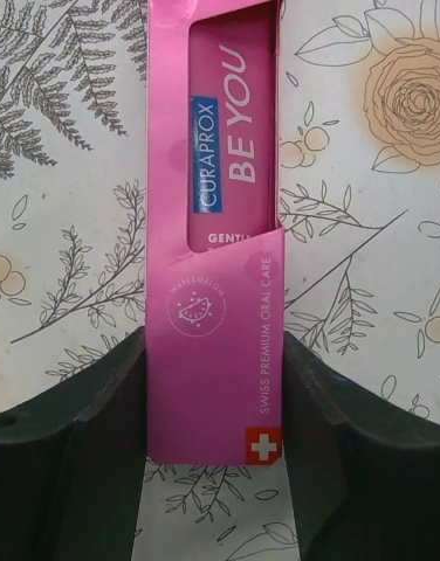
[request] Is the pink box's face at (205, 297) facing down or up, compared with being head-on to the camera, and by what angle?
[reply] Down by 2°.
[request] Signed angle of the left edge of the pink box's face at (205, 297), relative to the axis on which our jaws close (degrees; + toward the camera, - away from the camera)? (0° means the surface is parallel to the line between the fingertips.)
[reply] -1
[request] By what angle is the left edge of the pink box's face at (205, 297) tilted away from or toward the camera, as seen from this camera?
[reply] Away by 3°.
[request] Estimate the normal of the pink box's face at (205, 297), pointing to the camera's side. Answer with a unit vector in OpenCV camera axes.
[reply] [-0.03, 0.01, -1.00]
